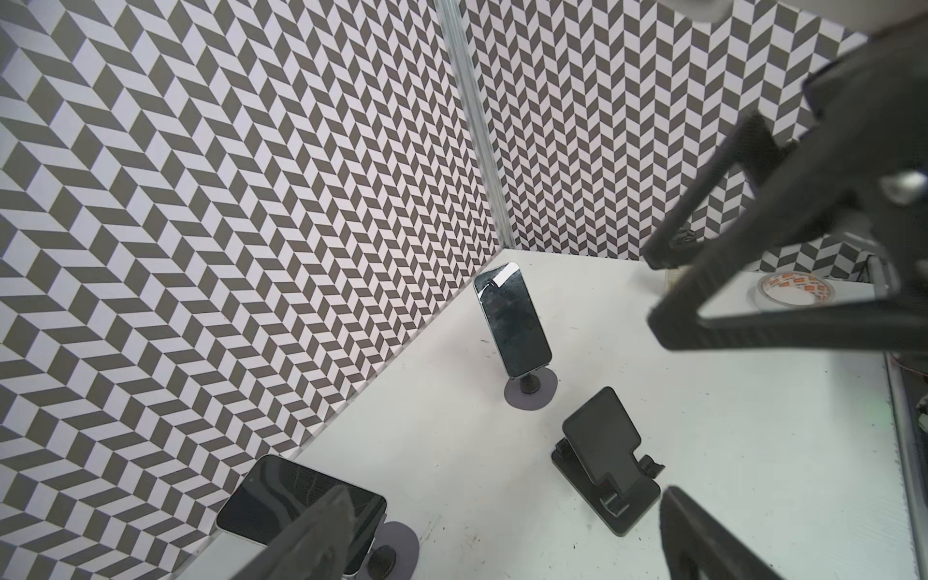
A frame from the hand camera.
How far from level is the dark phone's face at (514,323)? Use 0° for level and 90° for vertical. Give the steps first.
Normal (right, down, forward): [0.06, -0.15, -0.99]
Up: [-0.31, -0.80, -0.51]
Result: 53 degrees.
